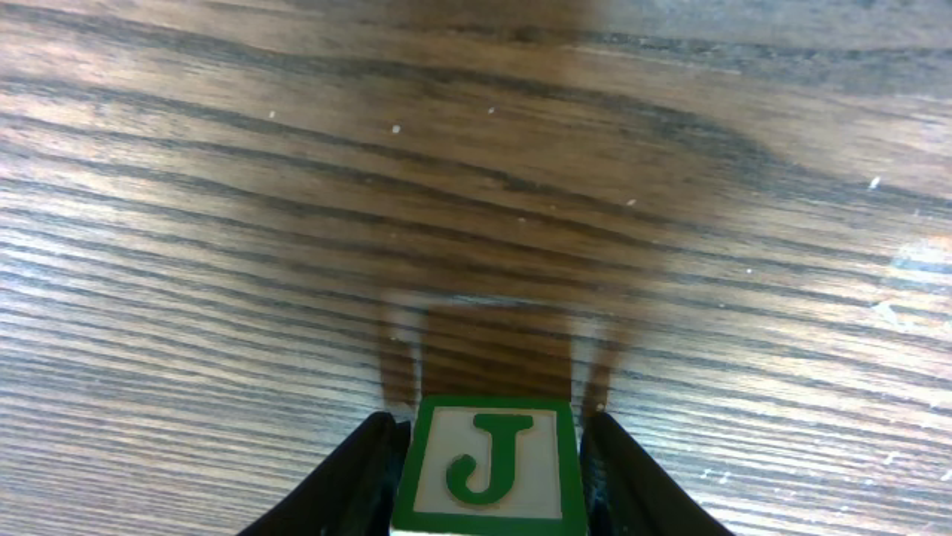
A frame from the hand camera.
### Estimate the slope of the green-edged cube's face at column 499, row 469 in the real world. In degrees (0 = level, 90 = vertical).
85 degrees

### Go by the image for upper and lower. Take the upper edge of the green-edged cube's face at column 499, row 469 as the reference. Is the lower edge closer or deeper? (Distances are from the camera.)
closer

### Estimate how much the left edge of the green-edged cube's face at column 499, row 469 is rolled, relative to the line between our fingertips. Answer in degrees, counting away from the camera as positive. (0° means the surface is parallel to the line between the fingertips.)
1

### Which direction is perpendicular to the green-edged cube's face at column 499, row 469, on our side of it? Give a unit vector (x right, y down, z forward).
[-0.01, -0.84, -0.54]

